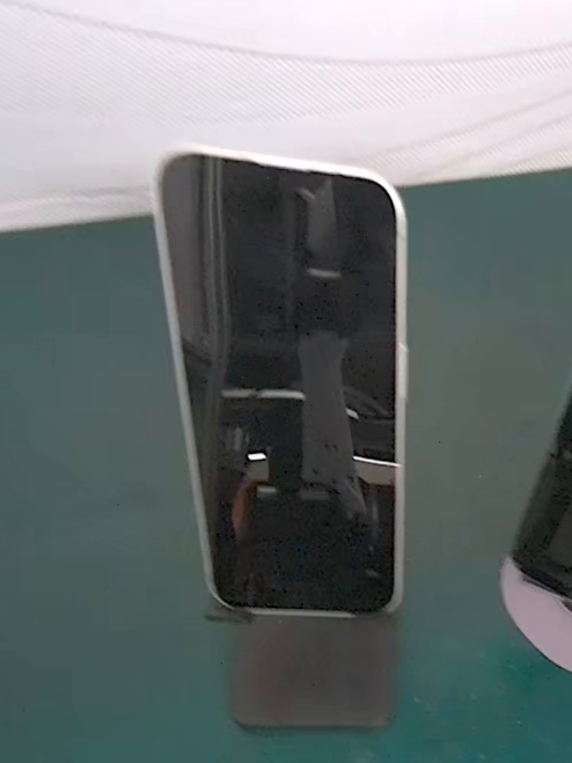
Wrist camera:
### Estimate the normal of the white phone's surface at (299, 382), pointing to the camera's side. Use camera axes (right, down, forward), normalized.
x=-0.17, y=0.32, z=-0.93

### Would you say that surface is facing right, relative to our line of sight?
Nope.

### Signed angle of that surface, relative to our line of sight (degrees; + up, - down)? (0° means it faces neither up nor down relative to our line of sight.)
-19

